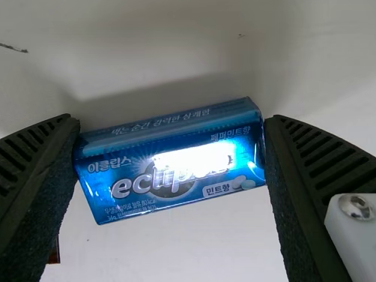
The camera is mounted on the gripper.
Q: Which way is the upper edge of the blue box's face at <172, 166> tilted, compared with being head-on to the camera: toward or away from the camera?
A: Toward
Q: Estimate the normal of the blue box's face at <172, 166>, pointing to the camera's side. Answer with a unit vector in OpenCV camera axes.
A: x=0.11, y=0.44, z=-0.89
